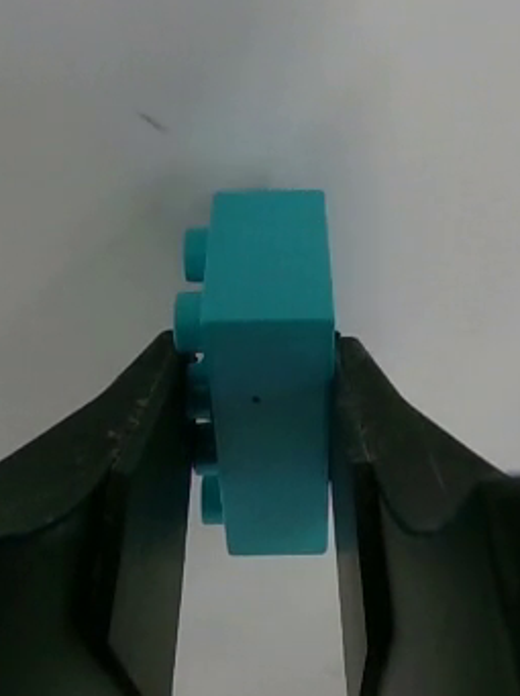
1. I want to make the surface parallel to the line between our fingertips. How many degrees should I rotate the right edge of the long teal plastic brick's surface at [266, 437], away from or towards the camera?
turn it towards the camera by 2 degrees
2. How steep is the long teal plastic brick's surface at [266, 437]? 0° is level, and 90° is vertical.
4 degrees
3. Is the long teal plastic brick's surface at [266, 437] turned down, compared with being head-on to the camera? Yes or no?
yes
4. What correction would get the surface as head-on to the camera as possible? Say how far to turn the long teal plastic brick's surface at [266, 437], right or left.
turn it left by 1 degree
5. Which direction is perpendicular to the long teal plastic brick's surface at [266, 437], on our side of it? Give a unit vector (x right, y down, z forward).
[0.01, 0.66, -0.75]
